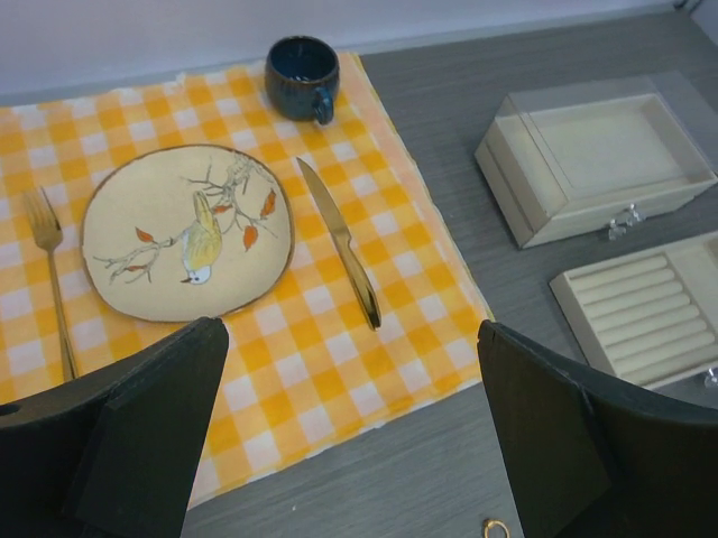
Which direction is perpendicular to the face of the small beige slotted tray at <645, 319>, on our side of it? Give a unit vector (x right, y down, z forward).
[0.14, -0.42, -0.90]

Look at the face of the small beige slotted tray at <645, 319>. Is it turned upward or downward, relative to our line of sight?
up

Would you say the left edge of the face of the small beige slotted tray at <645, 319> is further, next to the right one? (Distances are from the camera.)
no

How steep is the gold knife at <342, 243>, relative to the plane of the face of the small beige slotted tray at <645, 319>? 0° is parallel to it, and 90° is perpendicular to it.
0°

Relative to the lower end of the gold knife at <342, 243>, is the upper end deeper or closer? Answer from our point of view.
deeper

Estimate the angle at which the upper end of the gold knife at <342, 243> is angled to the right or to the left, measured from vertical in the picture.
24° left

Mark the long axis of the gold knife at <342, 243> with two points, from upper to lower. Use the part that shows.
<304, 155> and <379, 327>

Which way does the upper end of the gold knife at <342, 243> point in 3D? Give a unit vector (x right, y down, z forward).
[-0.38, -0.86, 0.35]

